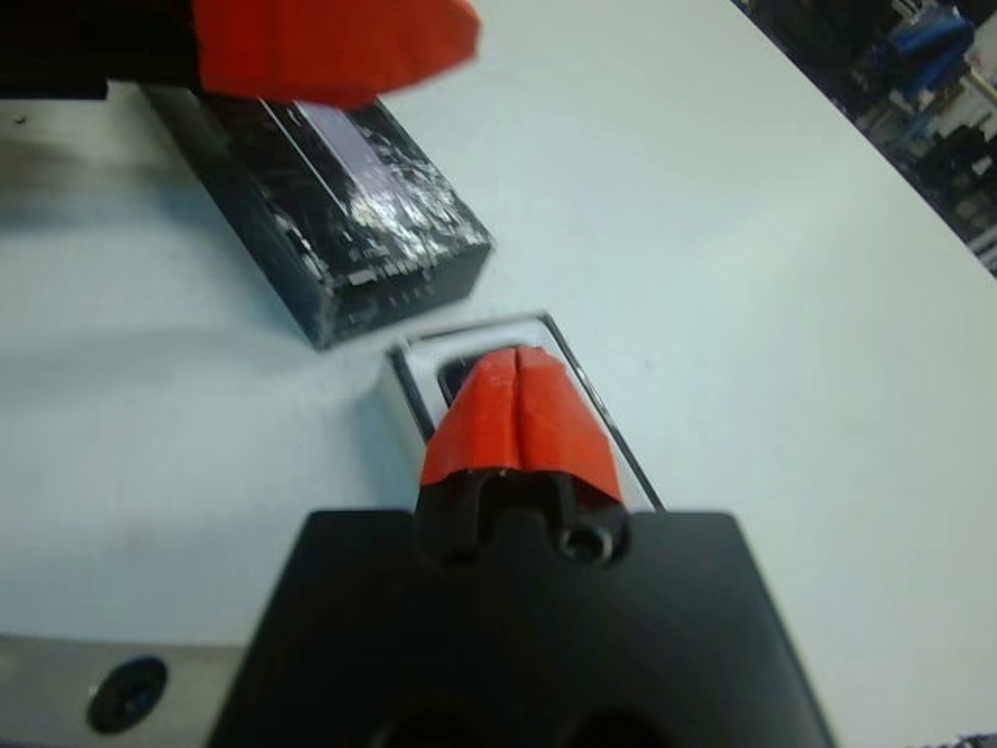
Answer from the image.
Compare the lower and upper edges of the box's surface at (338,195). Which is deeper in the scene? upper
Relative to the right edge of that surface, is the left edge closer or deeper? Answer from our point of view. closer
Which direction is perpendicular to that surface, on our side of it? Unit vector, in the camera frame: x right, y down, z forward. [0.36, -0.52, -0.77]
